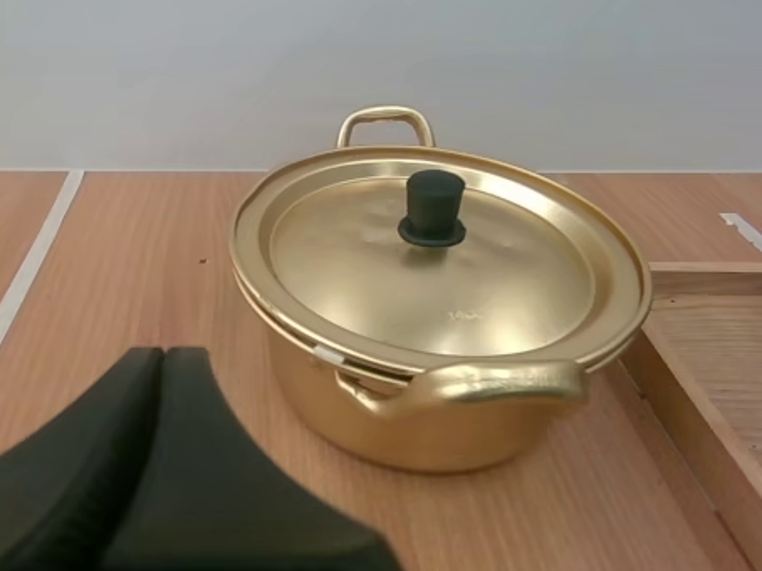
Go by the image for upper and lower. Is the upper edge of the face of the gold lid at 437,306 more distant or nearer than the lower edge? more distant
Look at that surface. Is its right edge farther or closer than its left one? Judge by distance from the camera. farther
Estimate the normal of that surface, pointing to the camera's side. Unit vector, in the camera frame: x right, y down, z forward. x=0.11, y=-0.80, z=-0.59
